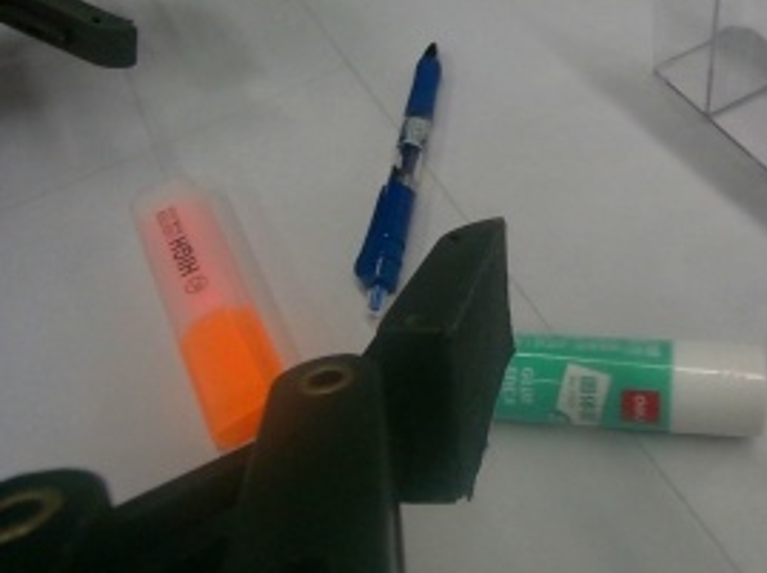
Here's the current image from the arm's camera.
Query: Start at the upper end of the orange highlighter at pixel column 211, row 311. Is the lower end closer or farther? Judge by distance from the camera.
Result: closer
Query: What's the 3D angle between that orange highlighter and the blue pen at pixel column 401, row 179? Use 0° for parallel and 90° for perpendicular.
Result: 36 degrees
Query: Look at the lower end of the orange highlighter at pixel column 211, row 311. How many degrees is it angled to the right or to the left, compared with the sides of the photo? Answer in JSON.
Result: {"direction": "right", "degrees": 21}
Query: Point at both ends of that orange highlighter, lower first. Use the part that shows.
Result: column 259, row 436 and column 162, row 183
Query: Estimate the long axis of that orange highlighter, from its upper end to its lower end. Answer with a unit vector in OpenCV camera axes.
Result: [0.40, 0.67, -0.63]
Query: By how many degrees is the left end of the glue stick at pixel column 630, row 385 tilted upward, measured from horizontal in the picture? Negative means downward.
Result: 4
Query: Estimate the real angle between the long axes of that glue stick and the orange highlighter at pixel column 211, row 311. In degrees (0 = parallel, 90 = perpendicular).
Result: 48 degrees
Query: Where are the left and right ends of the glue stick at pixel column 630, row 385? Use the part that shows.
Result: column 497, row 376 and column 766, row 395
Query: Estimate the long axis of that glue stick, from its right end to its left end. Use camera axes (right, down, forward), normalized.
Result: [-0.91, -0.07, 0.41]
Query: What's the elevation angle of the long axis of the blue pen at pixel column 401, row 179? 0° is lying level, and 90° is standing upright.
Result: 0 degrees
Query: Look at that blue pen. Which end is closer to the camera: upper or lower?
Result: the lower end
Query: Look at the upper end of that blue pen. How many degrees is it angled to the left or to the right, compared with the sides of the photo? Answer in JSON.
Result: {"direction": "right", "degrees": 14}
